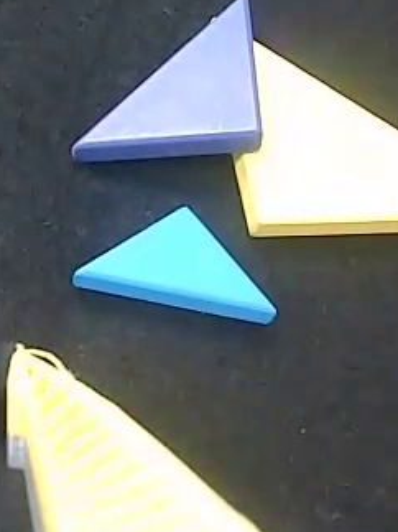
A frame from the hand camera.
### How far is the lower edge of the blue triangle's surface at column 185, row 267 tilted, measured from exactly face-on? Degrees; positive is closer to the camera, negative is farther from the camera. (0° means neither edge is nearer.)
23

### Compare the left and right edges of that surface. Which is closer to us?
left

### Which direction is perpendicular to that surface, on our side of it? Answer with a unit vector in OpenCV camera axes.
(0.23, -0.38, -0.90)

